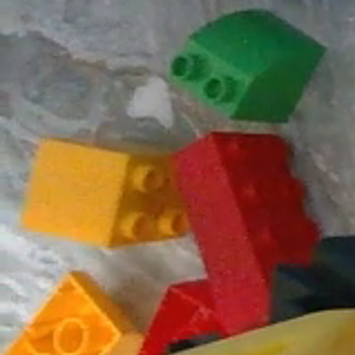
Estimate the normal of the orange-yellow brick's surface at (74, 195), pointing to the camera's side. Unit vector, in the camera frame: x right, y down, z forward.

(-0.69, 0.01, -0.73)

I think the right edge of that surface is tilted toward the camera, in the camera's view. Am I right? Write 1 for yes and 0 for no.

1

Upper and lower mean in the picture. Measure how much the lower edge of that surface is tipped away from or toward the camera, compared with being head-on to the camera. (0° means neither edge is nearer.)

1° away from the camera

